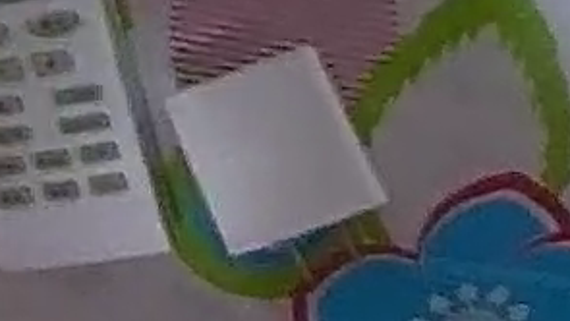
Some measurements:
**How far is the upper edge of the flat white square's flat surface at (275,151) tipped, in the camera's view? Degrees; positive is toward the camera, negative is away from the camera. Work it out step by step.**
Normal (right, down, forward): x=-0.07, y=0.12, z=-0.99
Result: 6

